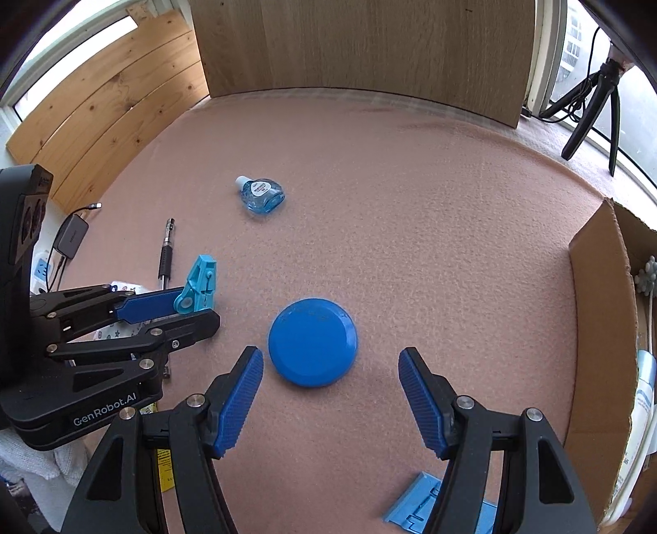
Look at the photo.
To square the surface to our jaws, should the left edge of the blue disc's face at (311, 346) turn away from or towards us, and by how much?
Turn it 8° towards us
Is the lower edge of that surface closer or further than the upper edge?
Closer
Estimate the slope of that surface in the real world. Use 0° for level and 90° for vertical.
2°
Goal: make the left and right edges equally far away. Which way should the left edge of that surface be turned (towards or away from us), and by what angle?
Turn it 12° towards us
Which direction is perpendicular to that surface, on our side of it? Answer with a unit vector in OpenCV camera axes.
(-0.14, -0.45, -0.88)
